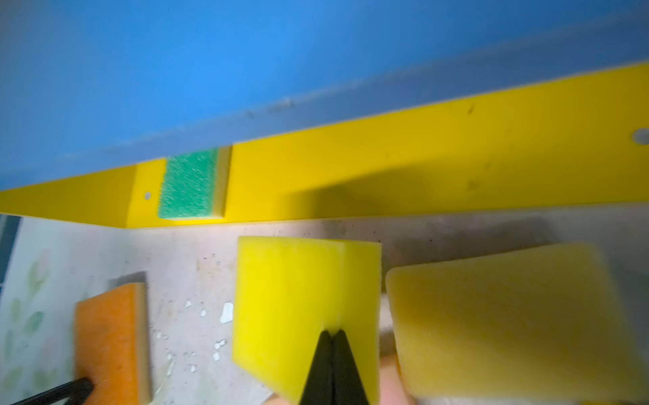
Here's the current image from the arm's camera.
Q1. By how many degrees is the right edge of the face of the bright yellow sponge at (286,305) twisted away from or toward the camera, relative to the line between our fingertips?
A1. toward by 42°

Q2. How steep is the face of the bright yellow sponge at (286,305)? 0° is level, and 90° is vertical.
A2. 21°

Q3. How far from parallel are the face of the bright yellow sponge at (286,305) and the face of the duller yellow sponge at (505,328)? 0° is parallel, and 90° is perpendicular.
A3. 22°

